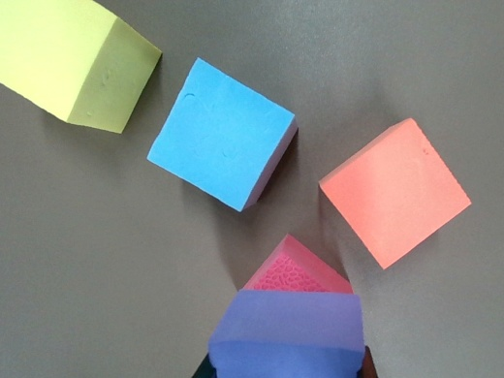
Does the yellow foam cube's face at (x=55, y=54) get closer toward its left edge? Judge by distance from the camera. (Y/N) N
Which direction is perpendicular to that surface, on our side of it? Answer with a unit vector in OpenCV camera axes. x=-0.12, y=0.08, z=-0.99
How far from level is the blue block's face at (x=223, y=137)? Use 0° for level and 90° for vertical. 1 degree
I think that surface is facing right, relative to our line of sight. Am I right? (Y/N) N
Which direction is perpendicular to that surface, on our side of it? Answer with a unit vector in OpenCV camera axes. x=-0.15, y=0.05, z=-0.99
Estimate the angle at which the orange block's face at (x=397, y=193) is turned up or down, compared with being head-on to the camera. 4 degrees down
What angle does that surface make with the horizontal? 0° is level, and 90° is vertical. 0 degrees
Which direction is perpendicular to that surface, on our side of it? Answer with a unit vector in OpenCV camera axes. x=-0.15, y=0.05, z=-0.99
